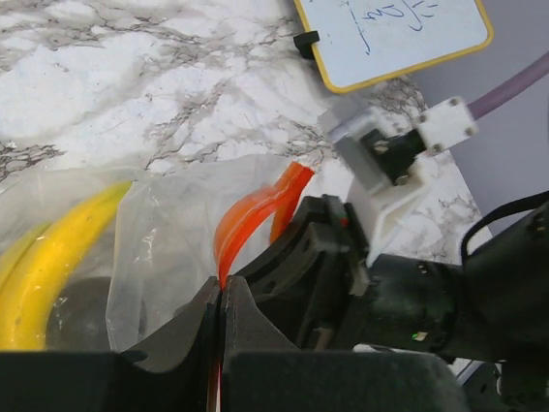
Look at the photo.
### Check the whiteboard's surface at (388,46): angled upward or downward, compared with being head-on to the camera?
up

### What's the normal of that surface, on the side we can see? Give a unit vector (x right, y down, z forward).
[0.01, -0.22, -0.98]

